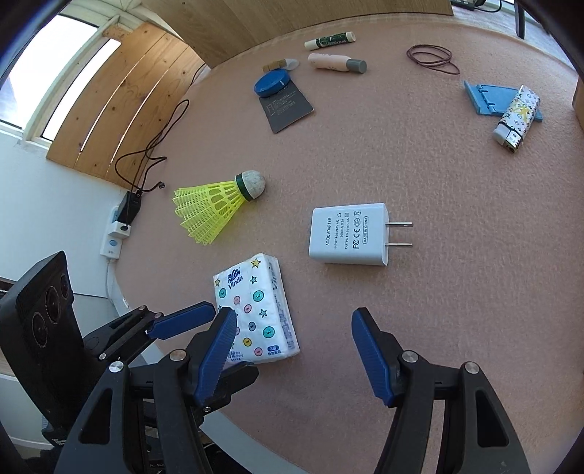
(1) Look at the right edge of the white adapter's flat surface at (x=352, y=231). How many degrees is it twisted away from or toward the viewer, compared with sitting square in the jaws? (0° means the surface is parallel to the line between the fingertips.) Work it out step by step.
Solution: Normal (right, down, forward): x=-0.53, y=-0.24, z=-0.82
Line between the fingertips: x=1.00, y=0.00, z=0.00
Result: 32 deg toward
